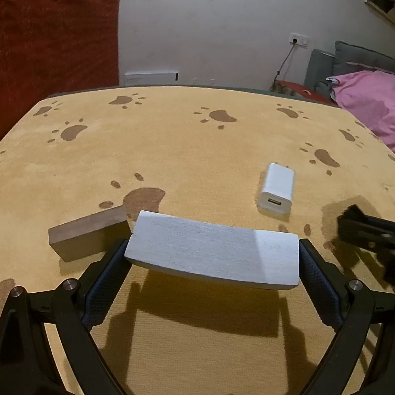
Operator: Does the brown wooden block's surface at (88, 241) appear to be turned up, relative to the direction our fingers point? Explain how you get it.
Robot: Normal (right, down, forward): (0.45, 0.65, -0.61)
Fingers: (0.06, -0.34, 0.94)
Result: No.
